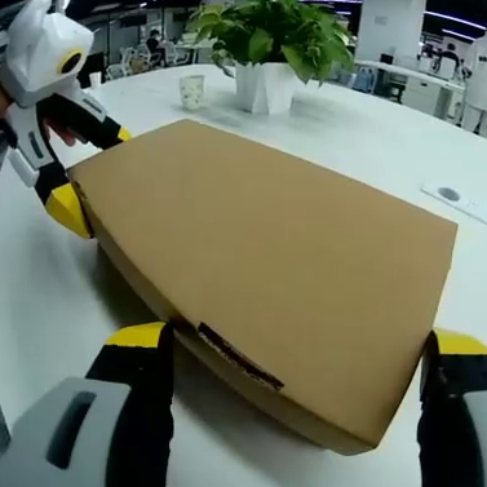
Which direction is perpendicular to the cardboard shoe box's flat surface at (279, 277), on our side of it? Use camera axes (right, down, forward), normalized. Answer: [-0.04, -0.73, -0.69]
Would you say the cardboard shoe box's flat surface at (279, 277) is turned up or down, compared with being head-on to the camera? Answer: up
